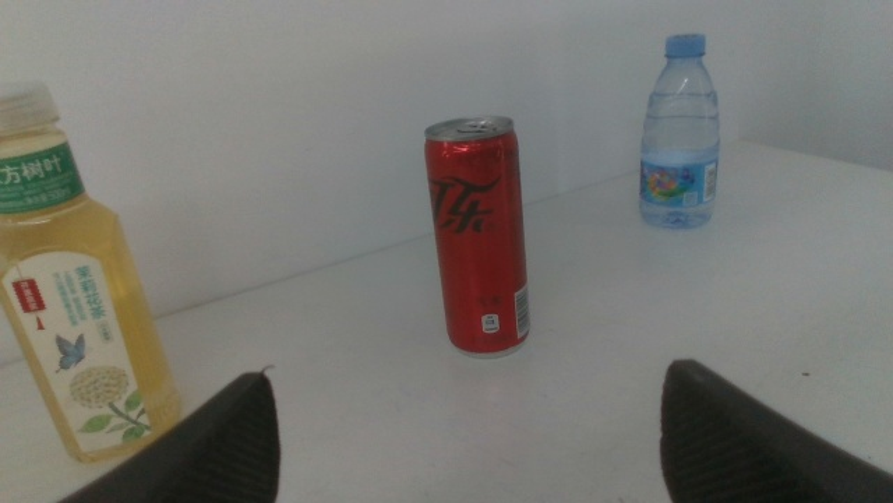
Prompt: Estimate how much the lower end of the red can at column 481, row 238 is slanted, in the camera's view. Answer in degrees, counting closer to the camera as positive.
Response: -29

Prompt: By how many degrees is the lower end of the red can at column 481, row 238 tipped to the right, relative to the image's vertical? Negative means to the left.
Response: 7

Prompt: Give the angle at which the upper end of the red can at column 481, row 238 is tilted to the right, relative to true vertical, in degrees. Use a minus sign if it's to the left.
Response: -2

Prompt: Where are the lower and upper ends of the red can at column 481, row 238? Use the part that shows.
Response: column 496, row 355 and column 466, row 119

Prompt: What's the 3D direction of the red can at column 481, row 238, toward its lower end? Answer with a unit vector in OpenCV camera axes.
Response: (0.14, 0.87, 0.47)

